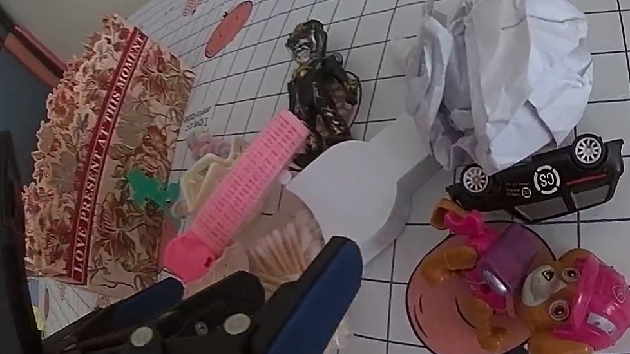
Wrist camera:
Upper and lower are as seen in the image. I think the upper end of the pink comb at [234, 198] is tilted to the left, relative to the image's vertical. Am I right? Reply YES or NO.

NO

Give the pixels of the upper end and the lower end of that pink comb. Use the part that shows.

[298, 119] and [179, 281]

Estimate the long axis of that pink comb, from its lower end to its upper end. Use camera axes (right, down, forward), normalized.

(0.61, -0.76, 0.21)

